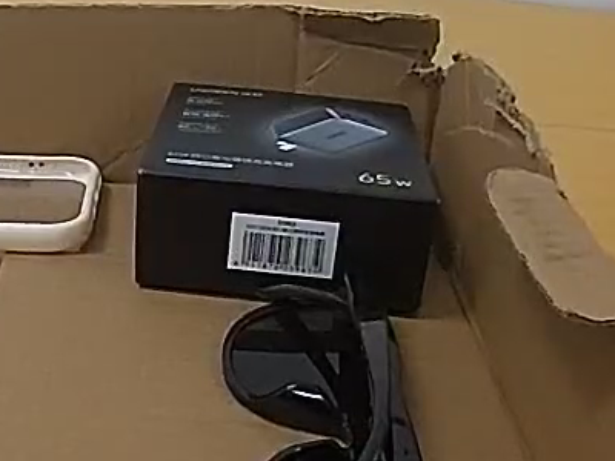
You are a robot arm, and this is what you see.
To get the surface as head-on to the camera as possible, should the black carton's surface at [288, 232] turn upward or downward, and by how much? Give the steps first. Normal (right, down, forward): [0.00, 0.38, -0.92]
Result: turn it upward by 23°
